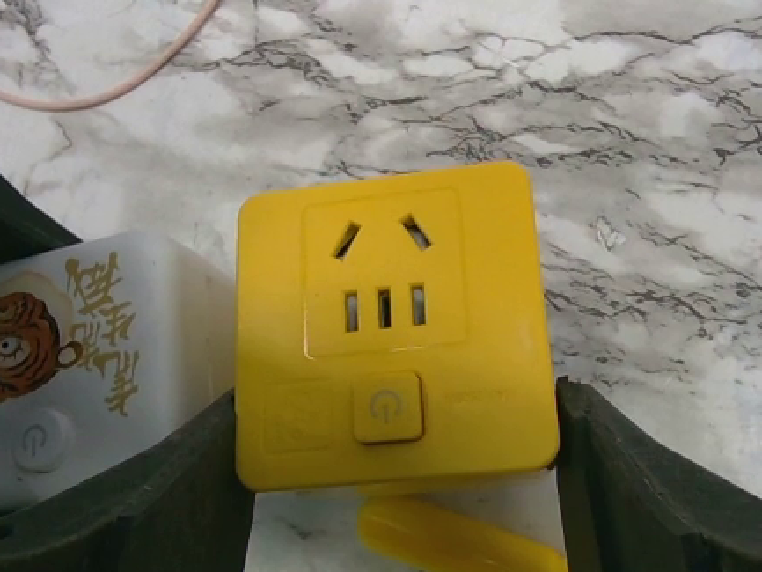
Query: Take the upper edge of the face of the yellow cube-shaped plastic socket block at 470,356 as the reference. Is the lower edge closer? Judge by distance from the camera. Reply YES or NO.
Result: YES
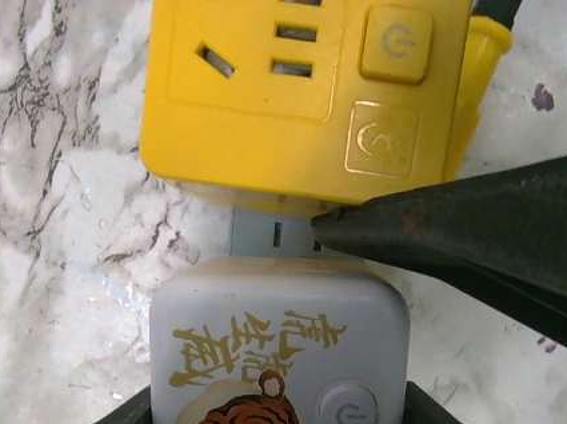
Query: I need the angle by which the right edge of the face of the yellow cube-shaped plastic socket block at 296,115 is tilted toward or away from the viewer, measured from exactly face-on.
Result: 2 degrees toward.
